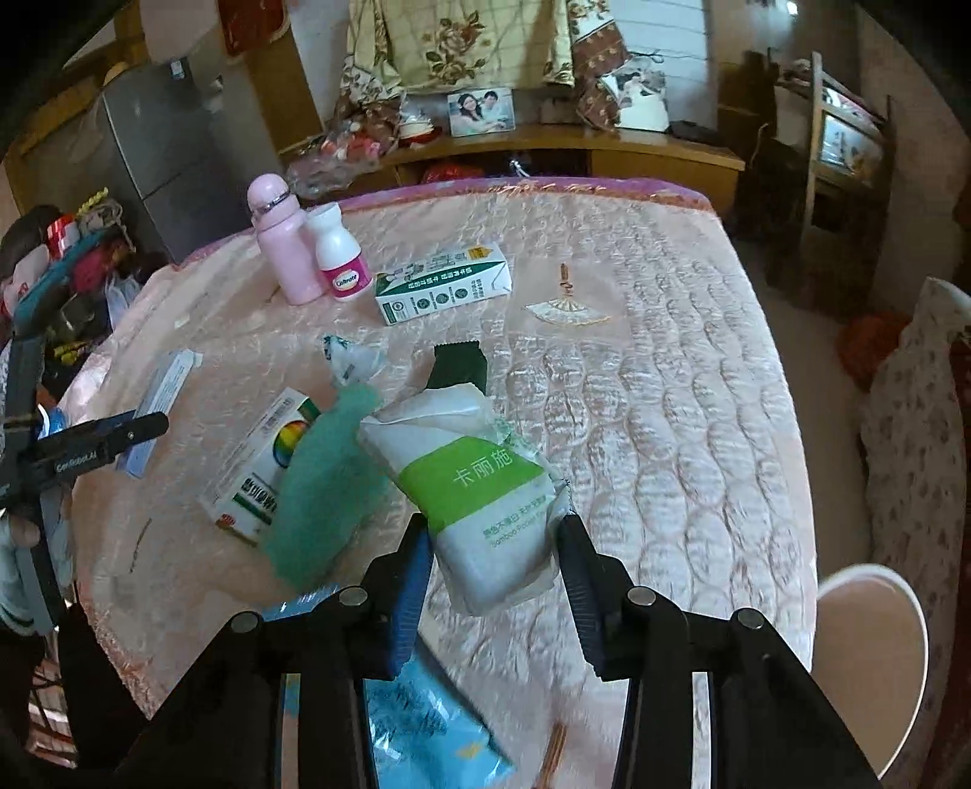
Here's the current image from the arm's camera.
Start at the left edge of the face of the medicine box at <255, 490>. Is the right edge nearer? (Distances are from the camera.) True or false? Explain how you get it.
Normal (right, down, forward): [0.84, 0.29, -0.47]
Result: False
